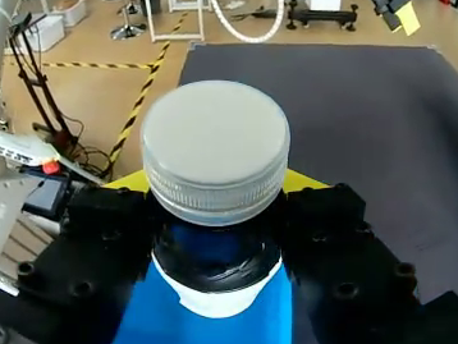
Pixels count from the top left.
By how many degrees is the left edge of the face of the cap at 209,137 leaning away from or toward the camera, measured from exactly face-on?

Away from the camera by 4°.

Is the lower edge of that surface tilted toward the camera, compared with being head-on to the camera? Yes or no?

Yes.

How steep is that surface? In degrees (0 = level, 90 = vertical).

7°.

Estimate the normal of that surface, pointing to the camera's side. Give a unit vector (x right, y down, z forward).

[0.00, -0.44, -0.90]

